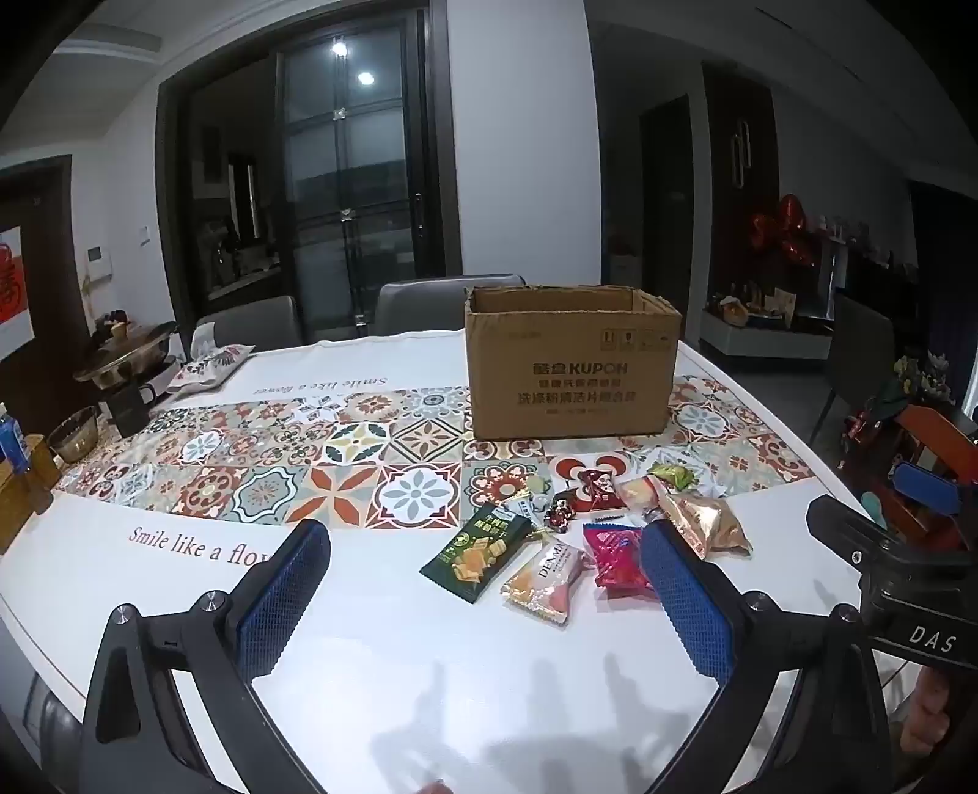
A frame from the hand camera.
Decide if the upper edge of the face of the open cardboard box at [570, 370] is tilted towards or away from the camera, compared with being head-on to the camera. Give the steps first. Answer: Normal (right, down, forward): (-0.01, 0.48, -0.88)
Result: towards
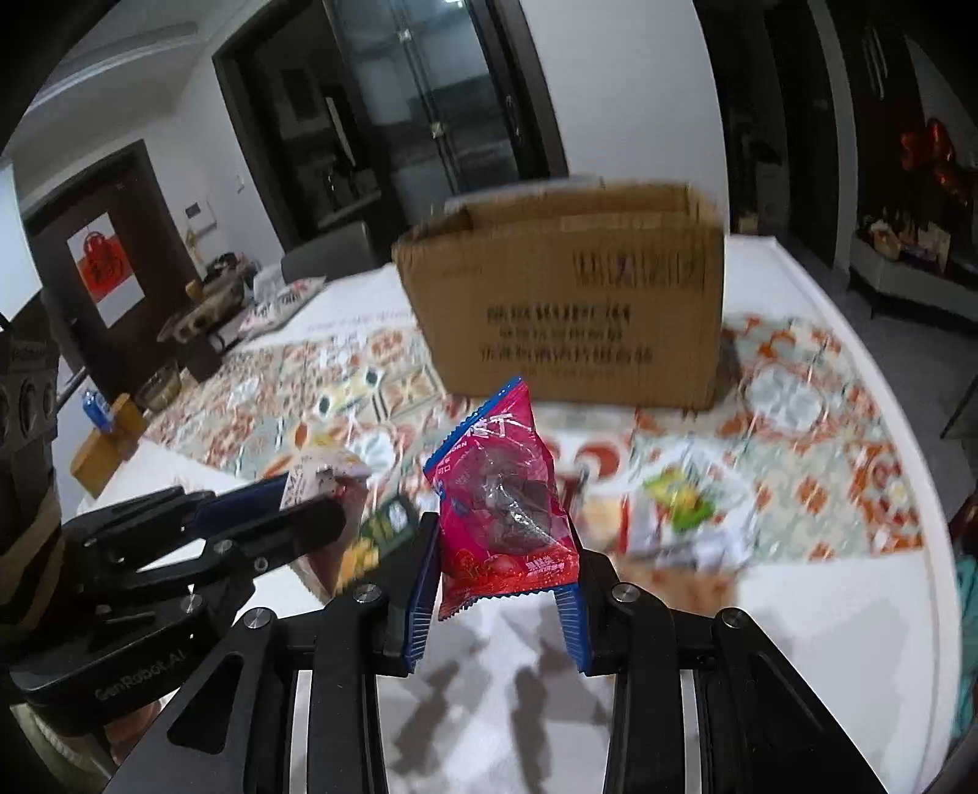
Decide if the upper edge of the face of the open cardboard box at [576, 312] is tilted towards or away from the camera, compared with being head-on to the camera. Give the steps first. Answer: Normal (right, down, forward): (-0.35, 0.68, -0.65)
Result: towards
